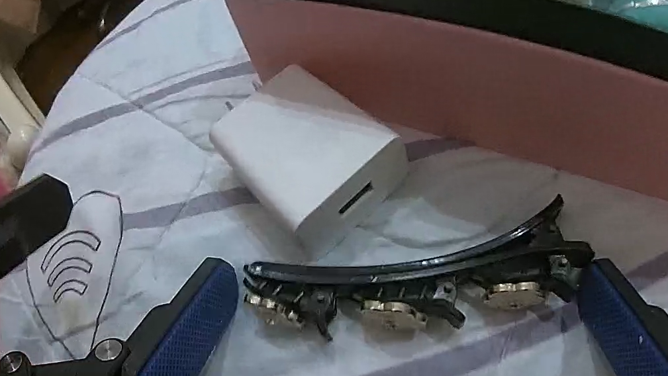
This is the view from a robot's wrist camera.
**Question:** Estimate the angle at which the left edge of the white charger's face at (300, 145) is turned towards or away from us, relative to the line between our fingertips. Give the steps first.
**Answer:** Normal (right, down, forward): (-0.24, -0.49, -0.84)
Line between the fingertips: (0.99, 0.01, -0.17)
Result: 6° away.

